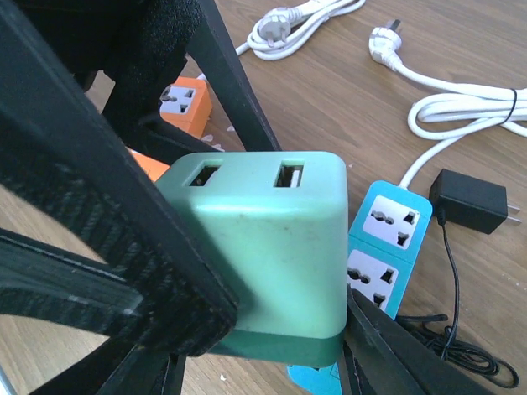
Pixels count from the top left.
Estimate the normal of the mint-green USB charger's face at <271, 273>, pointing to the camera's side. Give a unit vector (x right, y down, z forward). [-0.16, 0.51, -0.85]
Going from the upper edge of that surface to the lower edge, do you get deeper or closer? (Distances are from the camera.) Deeper
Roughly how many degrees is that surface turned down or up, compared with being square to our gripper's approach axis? Down by 4°
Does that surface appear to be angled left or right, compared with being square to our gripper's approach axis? Left
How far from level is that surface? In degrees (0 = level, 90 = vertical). 60°
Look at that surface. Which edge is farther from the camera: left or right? Left
